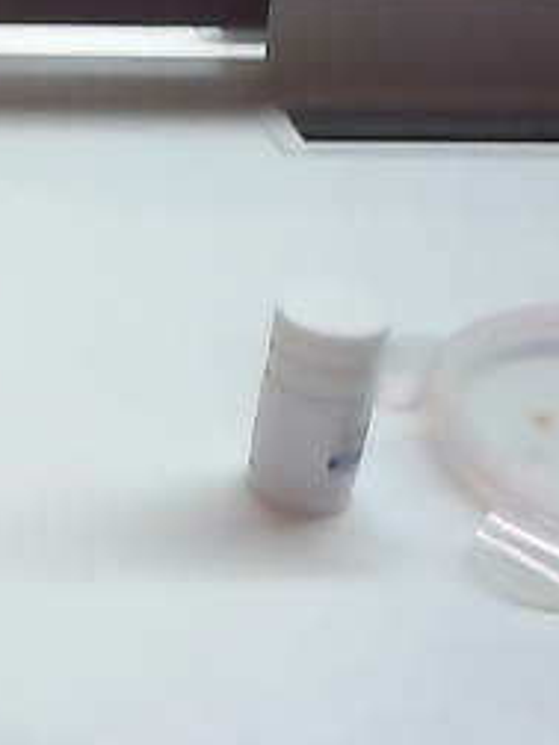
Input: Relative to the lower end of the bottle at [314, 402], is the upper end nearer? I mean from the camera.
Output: Yep
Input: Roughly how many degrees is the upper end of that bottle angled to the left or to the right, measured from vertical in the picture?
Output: 10 degrees right
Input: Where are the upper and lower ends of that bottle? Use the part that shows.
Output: [333, 293] and [295, 512]
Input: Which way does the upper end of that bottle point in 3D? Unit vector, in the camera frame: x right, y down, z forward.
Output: (0.13, -0.85, -0.52)
